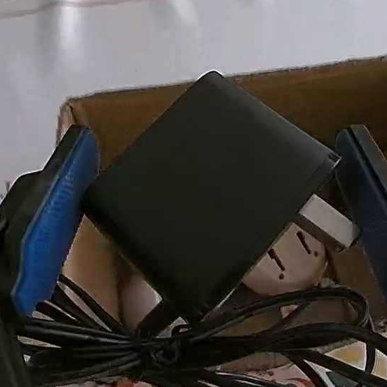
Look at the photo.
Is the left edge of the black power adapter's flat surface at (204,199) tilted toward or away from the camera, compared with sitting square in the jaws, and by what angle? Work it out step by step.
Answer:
Normal (right, down, forward): (-0.09, -0.25, -0.96)
Line between the fingertips: (1.00, 0.01, -0.04)
Result: 3 degrees away.
